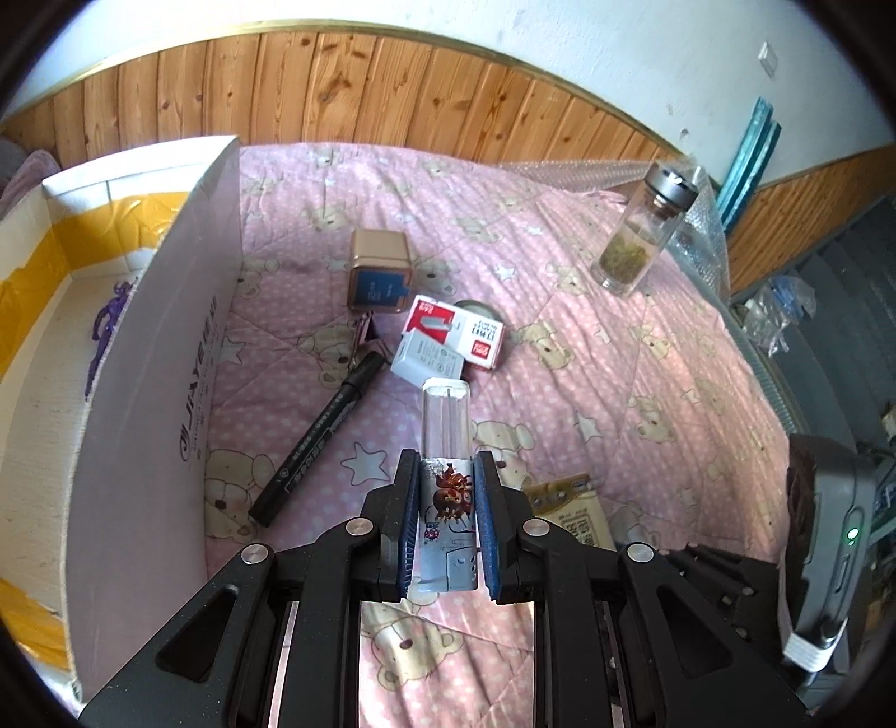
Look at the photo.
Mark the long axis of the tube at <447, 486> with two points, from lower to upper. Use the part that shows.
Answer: <447, 592> and <446, 378>
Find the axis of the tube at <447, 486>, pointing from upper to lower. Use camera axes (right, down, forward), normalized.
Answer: (0.01, 0.81, -0.59)
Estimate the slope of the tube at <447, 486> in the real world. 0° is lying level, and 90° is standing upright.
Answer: 2°
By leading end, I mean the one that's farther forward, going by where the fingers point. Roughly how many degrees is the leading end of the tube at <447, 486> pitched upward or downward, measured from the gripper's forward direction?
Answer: up by 40°
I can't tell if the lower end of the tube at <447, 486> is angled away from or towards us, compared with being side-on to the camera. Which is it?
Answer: towards
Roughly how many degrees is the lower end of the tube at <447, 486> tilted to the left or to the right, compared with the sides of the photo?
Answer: 0°
